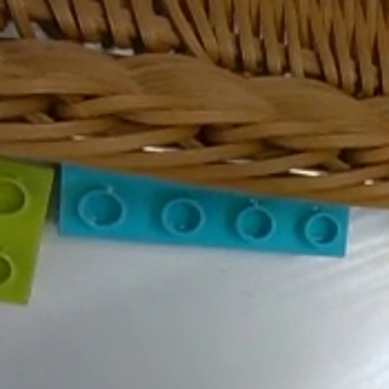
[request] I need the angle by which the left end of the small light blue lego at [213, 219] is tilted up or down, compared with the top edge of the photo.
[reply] Up by 6 deg.
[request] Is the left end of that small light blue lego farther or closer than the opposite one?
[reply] Closer.
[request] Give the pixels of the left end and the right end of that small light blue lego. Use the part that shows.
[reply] [58, 202] and [347, 233]
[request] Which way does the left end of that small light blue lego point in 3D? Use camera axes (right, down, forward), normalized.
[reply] [-0.99, -0.10, -0.14]
